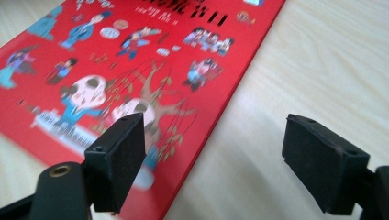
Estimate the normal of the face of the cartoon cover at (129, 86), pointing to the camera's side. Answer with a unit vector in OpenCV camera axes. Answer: (0.00, -0.45, -0.90)
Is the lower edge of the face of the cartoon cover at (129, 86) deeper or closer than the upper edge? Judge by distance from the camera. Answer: closer
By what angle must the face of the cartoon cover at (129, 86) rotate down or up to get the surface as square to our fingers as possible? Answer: turn it down by 44°
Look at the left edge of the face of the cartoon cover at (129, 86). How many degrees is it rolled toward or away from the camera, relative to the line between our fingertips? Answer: 0°
